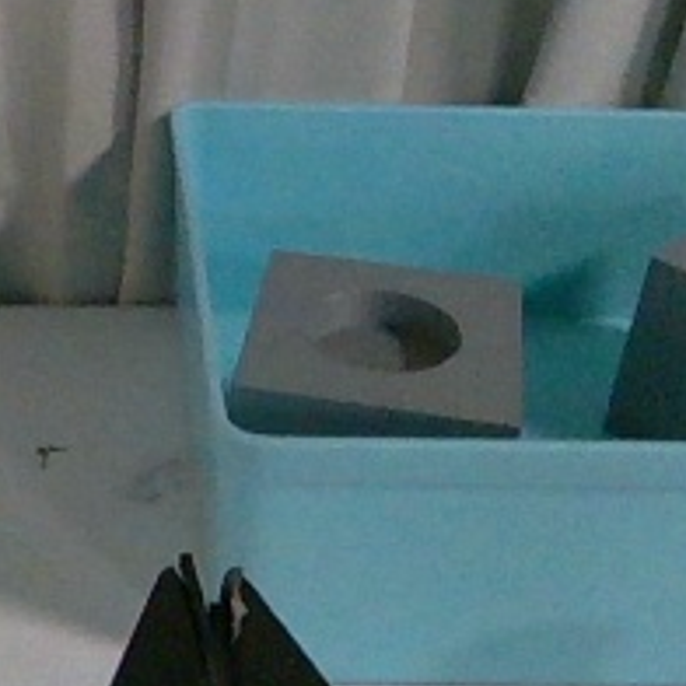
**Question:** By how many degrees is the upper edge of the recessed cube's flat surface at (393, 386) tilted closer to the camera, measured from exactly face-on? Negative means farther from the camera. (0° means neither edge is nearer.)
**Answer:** -55

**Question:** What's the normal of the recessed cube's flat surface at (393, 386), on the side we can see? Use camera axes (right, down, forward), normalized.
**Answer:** [0.10, -0.83, -0.55]

